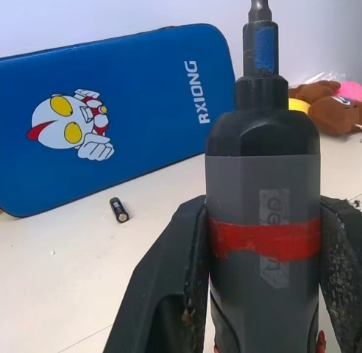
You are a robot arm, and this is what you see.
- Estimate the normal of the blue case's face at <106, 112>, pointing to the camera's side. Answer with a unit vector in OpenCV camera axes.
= x=0.35, y=0.32, z=-0.88
